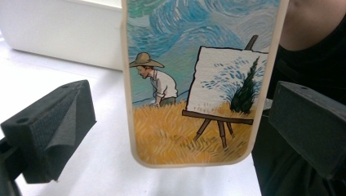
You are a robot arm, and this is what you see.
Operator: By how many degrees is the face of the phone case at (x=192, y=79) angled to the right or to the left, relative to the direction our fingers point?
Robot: 1° right
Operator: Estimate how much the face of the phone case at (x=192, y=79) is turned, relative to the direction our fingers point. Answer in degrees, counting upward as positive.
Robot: -3
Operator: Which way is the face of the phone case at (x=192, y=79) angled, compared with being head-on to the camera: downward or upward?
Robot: down
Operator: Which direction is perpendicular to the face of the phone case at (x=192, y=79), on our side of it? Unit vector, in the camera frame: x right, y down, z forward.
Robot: x=0.02, y=0.35, z=-0.94
